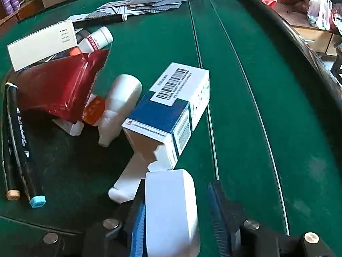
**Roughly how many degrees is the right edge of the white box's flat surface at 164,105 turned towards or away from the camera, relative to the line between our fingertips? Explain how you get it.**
Normal (right, down, forward): x=-0.09, y=-0.60, z=-0.80
Line between the fingertips: x=1.00, y=0.00, z=-0.04
Result: 3° towards.

